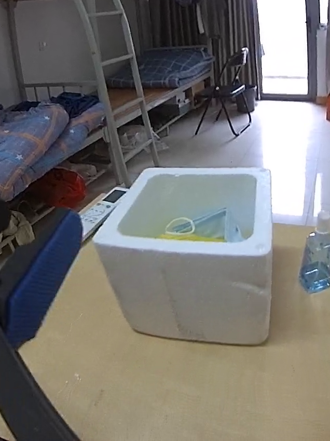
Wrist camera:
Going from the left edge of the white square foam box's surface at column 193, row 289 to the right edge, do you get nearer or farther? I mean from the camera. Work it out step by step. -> Normal (right, down, forward): [-0.28, 0.59, -0.76]
Result: nearer
